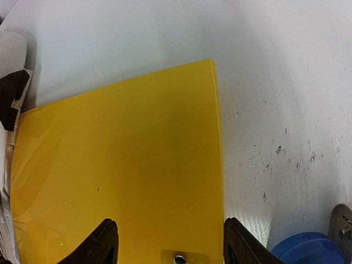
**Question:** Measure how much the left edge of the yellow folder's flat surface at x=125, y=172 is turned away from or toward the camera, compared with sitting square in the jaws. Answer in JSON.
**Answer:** {"direction": "away", "degrees": 15}

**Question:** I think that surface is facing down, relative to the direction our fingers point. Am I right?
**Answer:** no

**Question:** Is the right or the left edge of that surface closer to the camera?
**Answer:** the right edge

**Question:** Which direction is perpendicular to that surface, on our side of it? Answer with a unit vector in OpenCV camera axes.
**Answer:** [-0.23, -0.11, -0.97]

